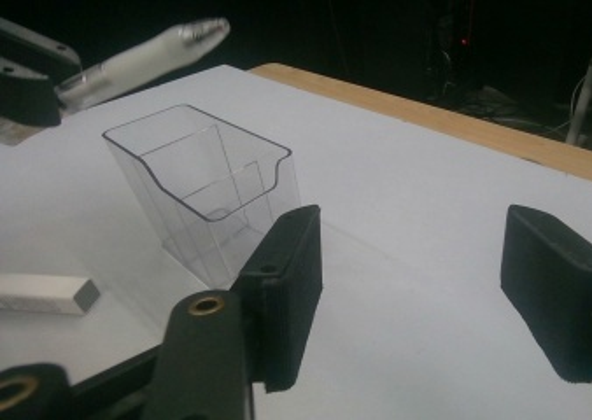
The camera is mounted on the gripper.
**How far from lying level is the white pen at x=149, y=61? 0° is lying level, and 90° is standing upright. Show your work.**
Ends: right x=229, y=24; left x=59, y=102
Axis, left to right (right, down, forward): (0.81, -0.15, -0.56)
Up: (-0.15, -0.78, -0.60)
Result: 20°.

